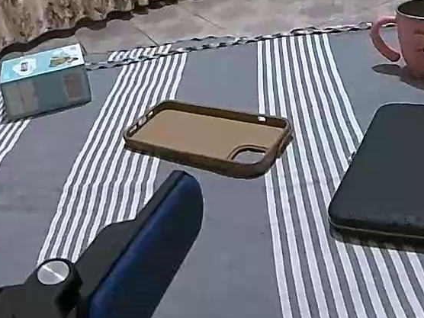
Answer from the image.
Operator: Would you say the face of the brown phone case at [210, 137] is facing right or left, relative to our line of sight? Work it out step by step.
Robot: Normal (right, down, forward): x=-0.20, y=-0.81, z=-0.56
Result: Left.
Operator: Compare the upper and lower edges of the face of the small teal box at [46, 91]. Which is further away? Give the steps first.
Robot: Normal (right, down, forward): x=0.34, y=0.42, z=-0.84
Result: The lower edge.
